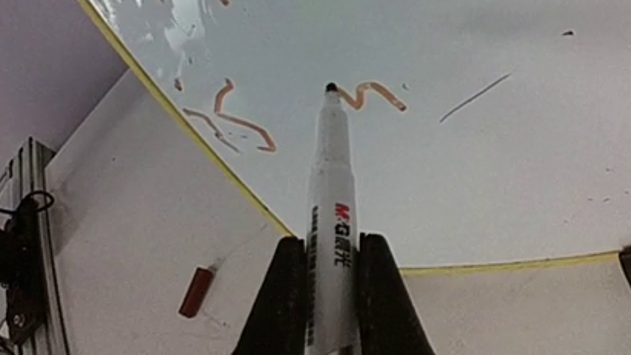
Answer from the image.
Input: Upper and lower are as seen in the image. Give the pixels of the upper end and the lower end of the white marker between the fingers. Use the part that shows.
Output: column 334, row 84 and column 331, row 354
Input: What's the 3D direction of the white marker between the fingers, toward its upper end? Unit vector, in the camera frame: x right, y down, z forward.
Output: x=0.04, y=-0.63, z=0.77
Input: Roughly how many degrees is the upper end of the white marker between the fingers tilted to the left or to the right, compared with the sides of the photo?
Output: To the right by 1 degree.
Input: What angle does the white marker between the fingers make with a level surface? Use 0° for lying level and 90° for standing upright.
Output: 20 degrees.
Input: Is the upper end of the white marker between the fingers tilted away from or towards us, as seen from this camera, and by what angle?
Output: Away from us by 50 degrees.
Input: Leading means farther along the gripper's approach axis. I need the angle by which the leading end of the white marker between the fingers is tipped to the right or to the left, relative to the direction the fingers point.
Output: 0 degrees.
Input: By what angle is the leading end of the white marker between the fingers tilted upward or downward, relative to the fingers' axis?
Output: Downward by 7 degrees.
